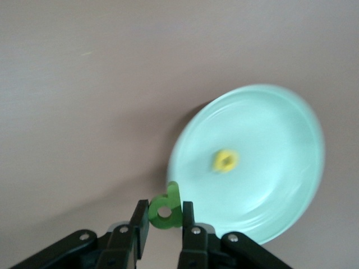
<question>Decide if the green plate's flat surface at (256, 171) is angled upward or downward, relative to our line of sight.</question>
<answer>downward</answer>
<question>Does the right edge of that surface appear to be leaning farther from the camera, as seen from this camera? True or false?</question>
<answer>true</answer>
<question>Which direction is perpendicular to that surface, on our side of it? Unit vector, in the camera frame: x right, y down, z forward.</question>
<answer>[0.24, 0.19, -0.95]</answer>
